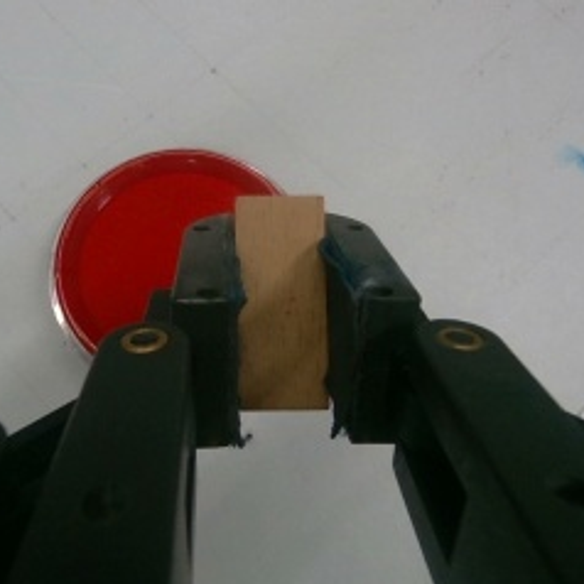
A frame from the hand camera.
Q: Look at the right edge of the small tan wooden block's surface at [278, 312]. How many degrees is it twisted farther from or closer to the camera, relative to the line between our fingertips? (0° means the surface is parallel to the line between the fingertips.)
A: 0°
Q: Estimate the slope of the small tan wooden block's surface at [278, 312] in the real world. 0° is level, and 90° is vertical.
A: 16°
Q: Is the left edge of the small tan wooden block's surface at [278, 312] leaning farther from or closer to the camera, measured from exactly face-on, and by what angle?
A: closer by 4°
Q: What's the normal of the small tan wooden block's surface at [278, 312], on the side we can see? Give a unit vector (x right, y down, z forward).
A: x=0.09, y=-0.02, z=-1.00
